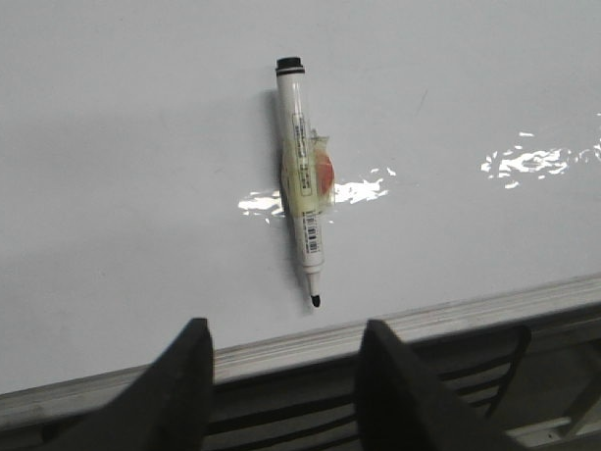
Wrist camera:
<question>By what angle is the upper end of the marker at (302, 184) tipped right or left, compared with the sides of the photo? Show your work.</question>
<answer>Ends: upper (287, 57); lower (316, 306)
Result: 7 degrees left</answer>
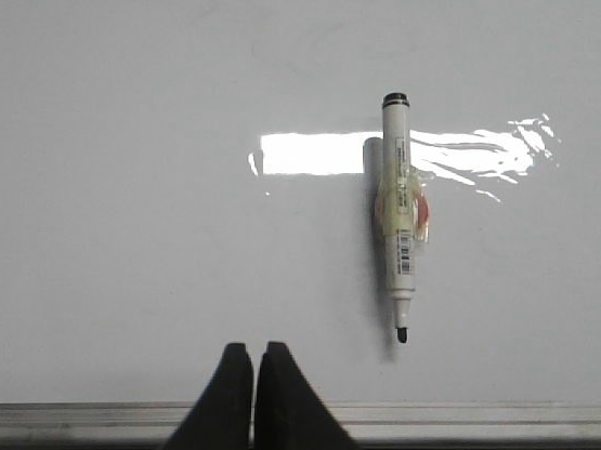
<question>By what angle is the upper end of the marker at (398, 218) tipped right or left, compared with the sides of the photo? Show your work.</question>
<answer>Ends: upper (395, 93); lower (402, 342)
Result: 2 degrees left</answer>
